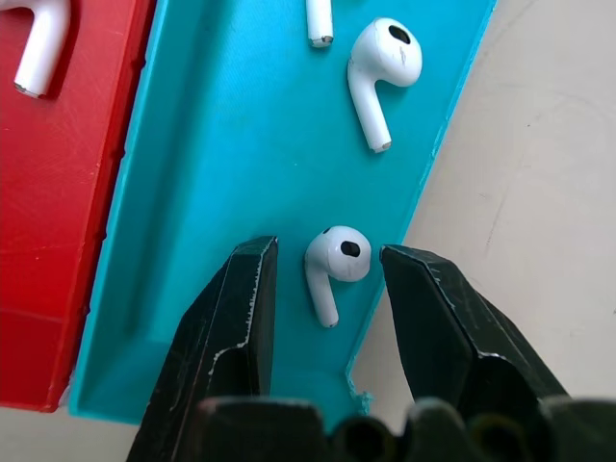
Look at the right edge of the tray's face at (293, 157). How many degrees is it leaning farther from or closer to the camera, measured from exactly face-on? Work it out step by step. Normal (right, down, forward): (0.15, 0.21, -0.97)
Result: farther by 7°
